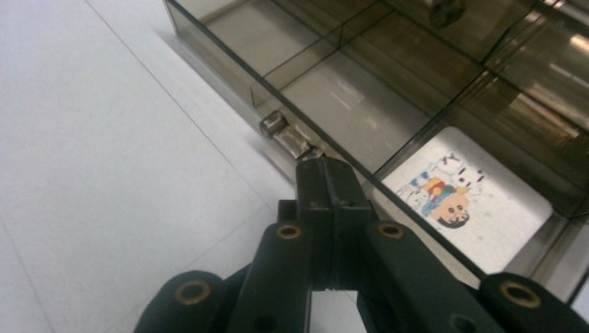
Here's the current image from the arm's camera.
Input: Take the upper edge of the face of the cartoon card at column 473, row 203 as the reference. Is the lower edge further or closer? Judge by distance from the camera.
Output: Closer
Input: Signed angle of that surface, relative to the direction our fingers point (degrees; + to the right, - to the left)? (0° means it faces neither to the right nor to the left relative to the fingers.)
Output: 0
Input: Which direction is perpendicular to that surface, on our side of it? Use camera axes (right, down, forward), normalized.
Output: x=0.01, y=-0.44, z=-0.90
